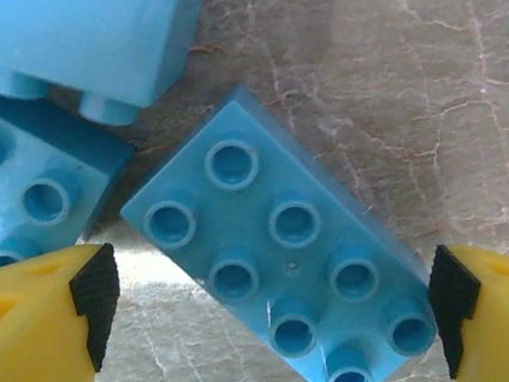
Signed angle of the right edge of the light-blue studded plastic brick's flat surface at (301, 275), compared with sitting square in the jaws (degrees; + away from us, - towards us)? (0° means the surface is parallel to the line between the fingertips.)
2

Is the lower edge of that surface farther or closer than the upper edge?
farther

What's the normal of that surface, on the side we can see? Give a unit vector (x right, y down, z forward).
x=-0.01, y=0.38, z=-0.92

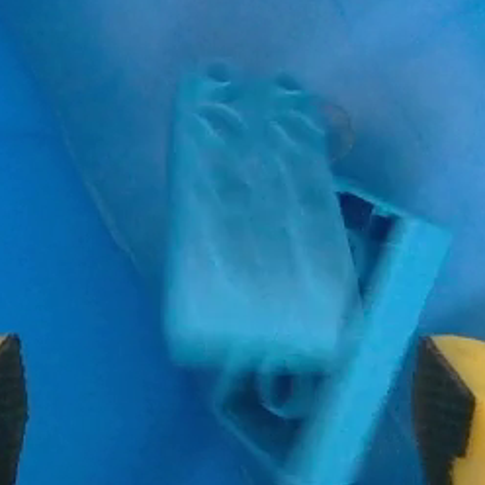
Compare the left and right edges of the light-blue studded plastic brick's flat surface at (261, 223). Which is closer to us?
left

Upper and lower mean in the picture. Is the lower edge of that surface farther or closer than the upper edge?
closer

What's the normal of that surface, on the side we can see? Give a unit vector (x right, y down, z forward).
x=0.22, y=-0.16, z=-0.96

